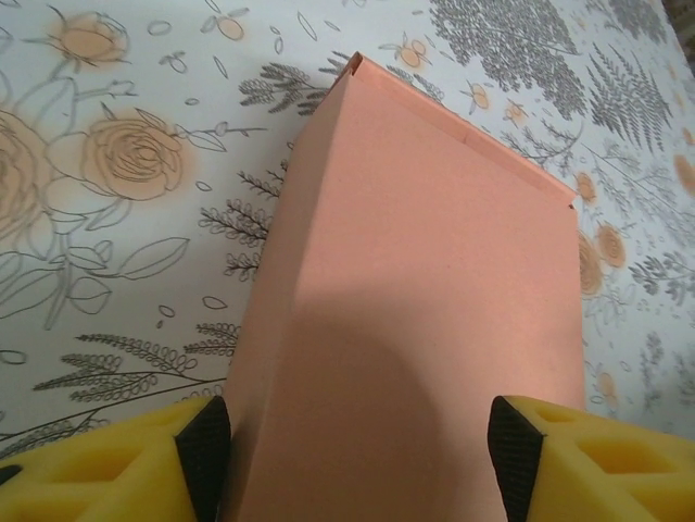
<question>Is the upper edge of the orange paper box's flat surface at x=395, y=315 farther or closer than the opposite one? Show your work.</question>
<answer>Normal (right, down, forward): [0.48, -0.25, -0.84]
Result: farther</answer>
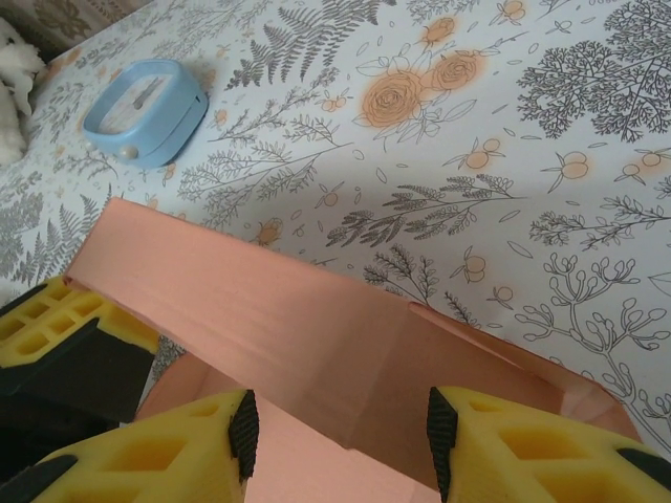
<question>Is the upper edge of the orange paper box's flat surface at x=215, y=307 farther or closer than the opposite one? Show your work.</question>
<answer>Normal (right, down, forward): [-0.42, -0.38, -0.82]
Result: farther</answer>
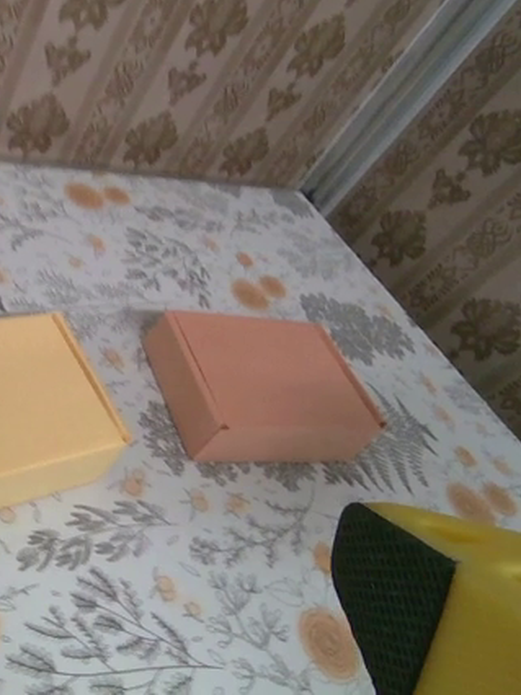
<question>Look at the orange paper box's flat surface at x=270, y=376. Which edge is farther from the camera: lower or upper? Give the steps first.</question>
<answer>Normal (right, down, forward): [0.56, -0.62, -0.55]
Result: upper</answer>
